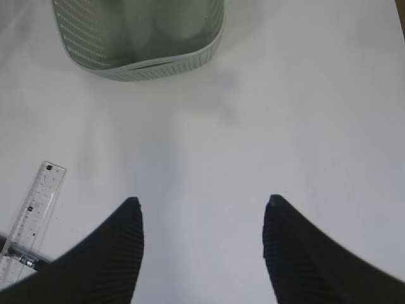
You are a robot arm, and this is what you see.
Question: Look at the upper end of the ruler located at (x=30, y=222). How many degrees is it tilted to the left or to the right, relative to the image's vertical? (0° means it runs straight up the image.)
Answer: right by 22 degrees

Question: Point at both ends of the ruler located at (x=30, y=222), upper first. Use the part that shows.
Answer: (x=55, y=164) and (x=3, y=289)

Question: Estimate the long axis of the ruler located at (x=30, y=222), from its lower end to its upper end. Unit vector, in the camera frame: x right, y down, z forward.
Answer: (0.36, -0.93, 0.02)

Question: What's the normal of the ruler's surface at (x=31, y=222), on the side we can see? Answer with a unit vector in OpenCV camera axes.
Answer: (-0.05, -0.01, -1.00)

